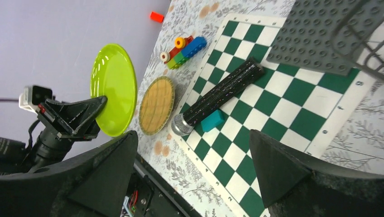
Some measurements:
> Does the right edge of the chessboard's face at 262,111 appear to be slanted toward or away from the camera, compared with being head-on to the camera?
Toward the camera.
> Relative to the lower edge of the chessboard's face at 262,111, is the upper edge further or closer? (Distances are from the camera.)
Further.
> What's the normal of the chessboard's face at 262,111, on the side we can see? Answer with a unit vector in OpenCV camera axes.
x=-0.73, y=-0.27, z=-0.63
